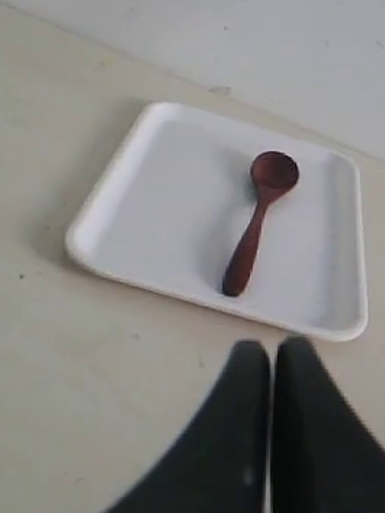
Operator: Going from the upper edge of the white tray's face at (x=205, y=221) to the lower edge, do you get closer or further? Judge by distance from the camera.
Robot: Closer.
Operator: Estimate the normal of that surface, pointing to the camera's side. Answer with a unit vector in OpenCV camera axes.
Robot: x=0.23, y=-0.78, z=-0.58
